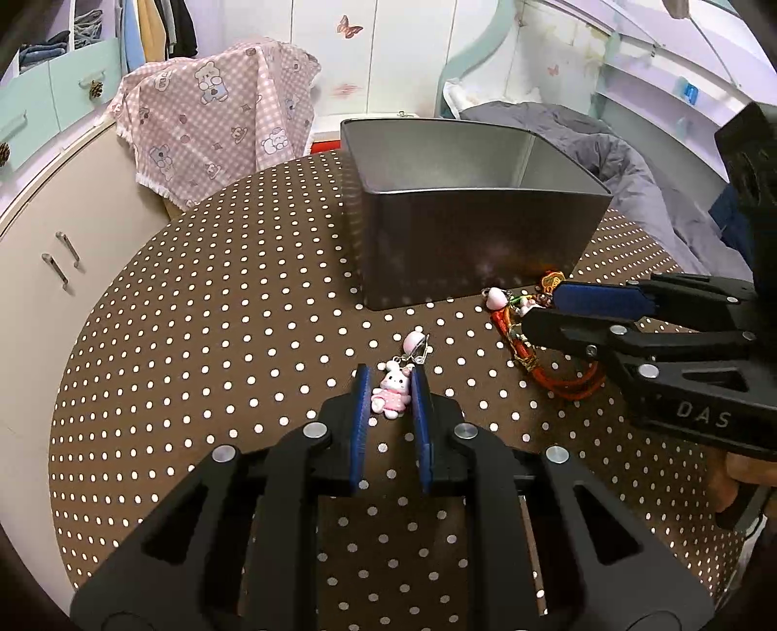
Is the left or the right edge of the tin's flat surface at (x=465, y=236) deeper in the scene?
the right edge
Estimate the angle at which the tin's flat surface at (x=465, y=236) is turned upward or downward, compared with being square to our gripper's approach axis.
downward by 36°
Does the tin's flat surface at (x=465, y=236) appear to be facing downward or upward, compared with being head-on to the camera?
downward
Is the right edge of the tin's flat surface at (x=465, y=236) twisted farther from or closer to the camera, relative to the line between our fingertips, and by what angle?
farther from the camera by 13°
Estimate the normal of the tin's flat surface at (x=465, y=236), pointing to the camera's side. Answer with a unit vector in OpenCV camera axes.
x=0.23, y=0.79, z=-0.57
